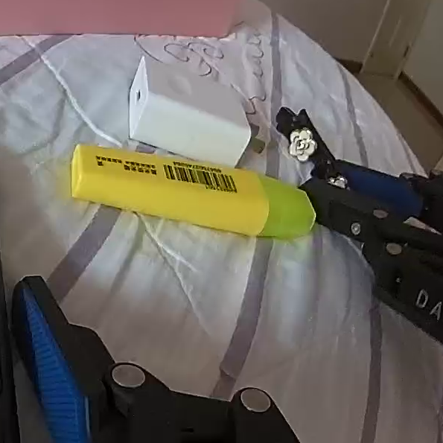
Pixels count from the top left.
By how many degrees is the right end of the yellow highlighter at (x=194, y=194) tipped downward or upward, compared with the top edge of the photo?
down by 11°

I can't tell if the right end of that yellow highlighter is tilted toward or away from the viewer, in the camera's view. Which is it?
away

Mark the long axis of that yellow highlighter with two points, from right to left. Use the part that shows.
(x=315, y=219) and (x=70, y=170)

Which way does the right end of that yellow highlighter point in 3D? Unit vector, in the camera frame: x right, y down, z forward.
(0.87, 0.16, 0.47)

